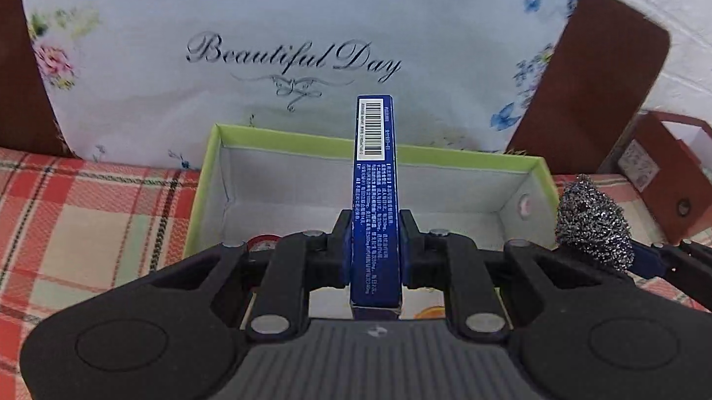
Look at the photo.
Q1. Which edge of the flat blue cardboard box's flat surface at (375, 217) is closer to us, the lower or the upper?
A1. lower

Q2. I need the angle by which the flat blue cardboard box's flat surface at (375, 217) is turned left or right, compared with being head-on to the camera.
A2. left by 6°

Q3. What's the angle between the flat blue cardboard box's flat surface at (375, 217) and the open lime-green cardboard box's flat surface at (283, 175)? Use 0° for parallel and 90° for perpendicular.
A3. 83°

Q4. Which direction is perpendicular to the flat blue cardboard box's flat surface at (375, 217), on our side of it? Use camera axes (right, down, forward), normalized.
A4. (-0.13, -0.52, -0.84)

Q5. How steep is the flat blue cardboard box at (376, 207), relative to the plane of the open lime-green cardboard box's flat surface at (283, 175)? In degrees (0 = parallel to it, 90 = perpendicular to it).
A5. 82°

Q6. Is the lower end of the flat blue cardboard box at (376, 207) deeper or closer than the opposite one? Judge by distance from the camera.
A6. closer

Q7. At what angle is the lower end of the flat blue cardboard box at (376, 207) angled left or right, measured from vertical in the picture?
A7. 0°

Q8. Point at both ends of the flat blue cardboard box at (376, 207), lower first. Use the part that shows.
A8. (376, 318) and (376, 95)

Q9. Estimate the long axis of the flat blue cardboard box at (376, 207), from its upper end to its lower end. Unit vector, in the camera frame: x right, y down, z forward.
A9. (-0.03, 0.85, -0.52)

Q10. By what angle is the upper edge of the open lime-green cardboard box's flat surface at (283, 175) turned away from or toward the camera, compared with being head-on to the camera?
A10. toward by 48°

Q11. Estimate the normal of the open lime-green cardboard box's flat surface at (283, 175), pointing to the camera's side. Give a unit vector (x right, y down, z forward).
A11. (0.04, 0.78, -0.62)

